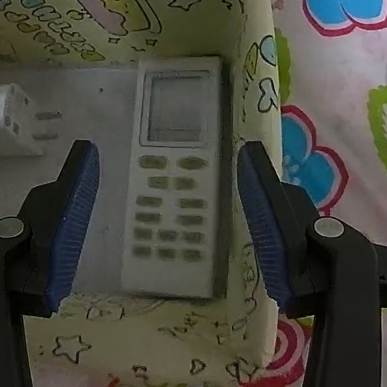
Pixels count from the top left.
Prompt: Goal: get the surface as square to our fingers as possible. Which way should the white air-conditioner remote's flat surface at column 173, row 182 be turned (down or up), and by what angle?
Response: turn it down by 40°

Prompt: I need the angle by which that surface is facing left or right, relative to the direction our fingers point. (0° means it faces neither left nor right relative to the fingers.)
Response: left by 9°

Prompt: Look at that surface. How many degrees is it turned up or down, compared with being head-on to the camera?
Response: up by 6°

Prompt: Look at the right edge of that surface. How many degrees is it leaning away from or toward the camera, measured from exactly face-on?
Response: toward the camera by 6°

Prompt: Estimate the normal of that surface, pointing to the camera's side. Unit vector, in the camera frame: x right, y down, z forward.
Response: (-0.05, -0.08, -1.00)

